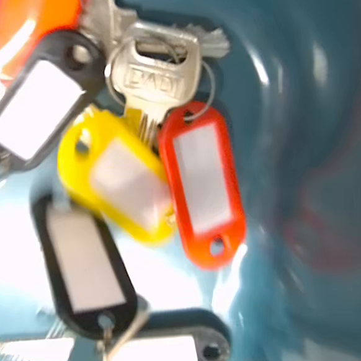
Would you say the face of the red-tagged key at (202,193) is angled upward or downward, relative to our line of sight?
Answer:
down
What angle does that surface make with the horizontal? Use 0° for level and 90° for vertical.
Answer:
10°
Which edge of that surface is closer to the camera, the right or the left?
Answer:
left
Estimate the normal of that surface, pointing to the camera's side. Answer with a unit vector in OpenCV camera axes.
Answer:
(0.23, 0.26, -0.94)
